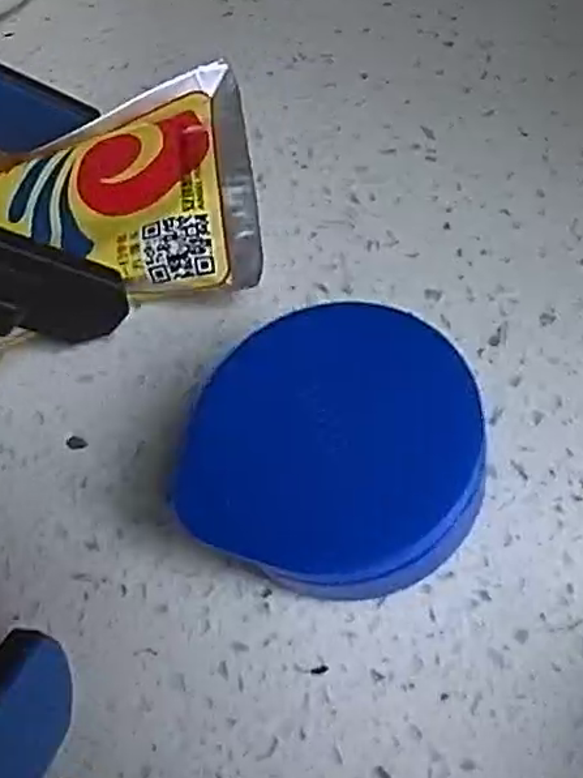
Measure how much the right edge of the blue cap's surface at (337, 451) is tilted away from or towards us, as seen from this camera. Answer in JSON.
{"direction": "towards", "degrees": 13}
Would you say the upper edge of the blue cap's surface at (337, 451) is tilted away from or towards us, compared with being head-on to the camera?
away
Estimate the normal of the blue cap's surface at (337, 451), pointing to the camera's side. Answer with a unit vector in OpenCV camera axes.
(-0.26, -0.43, -0.86)
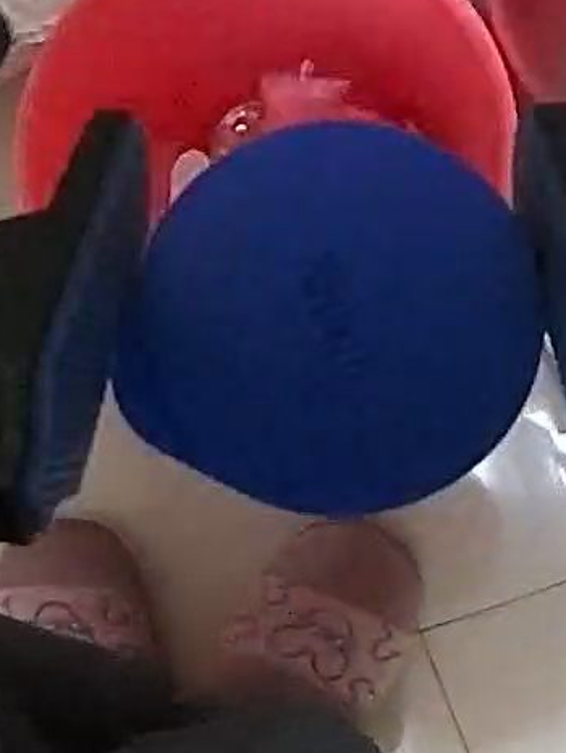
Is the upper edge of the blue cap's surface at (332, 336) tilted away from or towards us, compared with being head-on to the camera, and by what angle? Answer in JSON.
{"direction": "none", "degrees": 0}
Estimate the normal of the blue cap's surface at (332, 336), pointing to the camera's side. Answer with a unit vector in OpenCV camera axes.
(-0.01, 0.03, -1.00)
